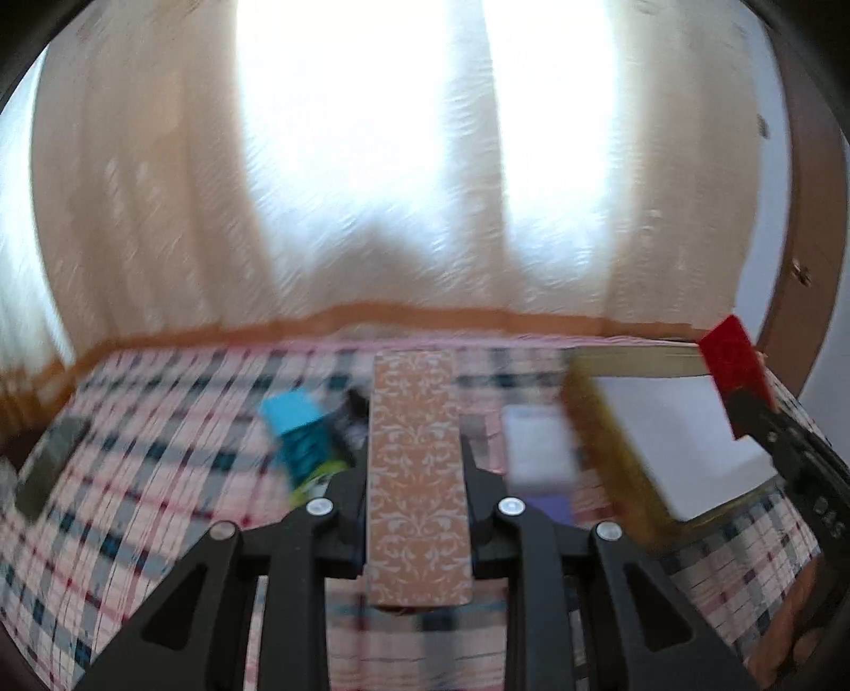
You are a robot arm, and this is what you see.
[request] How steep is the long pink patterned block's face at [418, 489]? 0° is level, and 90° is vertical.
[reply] 17°
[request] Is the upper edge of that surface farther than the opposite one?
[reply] yes
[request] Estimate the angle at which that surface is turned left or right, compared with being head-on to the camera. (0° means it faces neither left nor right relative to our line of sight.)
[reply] left by 3°
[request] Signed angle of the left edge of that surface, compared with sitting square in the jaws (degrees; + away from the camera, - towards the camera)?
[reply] 4
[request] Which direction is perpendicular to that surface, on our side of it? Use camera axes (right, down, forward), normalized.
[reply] [-0.03, -0.67, -0.74]
